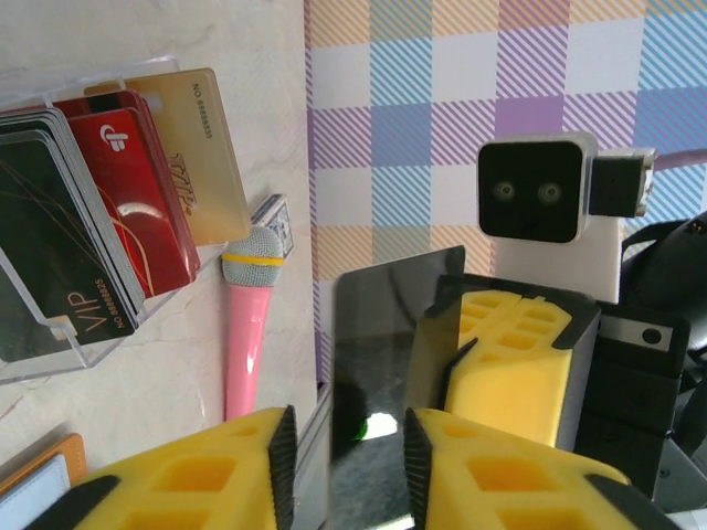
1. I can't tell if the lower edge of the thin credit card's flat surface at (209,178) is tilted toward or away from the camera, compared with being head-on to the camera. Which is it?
away
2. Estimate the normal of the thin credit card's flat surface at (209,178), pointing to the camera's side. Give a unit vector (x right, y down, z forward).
[0.38, 0.33, -0.87]
